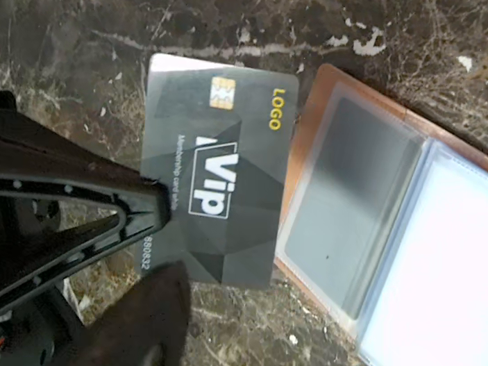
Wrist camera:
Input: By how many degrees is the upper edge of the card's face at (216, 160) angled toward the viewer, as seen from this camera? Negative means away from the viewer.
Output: 25
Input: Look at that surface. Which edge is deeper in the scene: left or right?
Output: left
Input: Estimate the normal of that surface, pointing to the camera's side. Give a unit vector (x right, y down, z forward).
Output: (-0.23, 0.44, -0.87)
